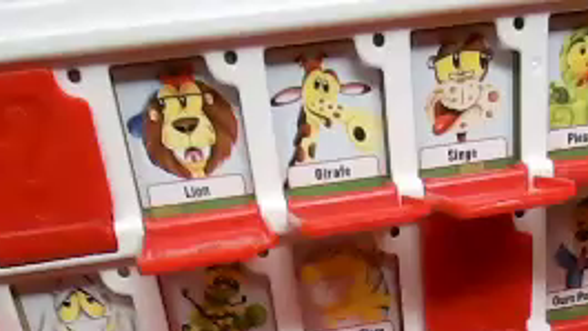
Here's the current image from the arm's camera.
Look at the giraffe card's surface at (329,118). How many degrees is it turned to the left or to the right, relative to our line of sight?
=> To the right by 10 degrees
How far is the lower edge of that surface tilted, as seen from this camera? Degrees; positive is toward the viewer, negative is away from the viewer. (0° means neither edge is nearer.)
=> -2
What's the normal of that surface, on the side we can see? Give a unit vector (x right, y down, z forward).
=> x=0.13, y=0.09, z=-0.99
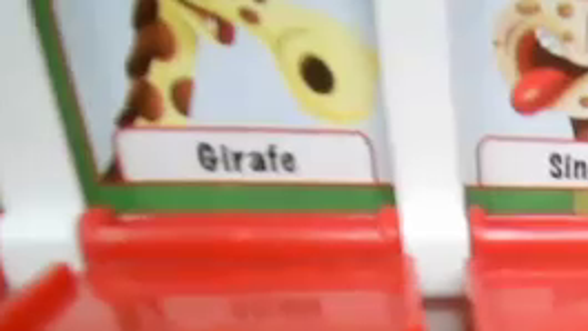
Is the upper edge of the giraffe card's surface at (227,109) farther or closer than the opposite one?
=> Closer
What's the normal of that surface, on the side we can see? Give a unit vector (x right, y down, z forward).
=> x=-0.12, y=0.19, z=-0.98
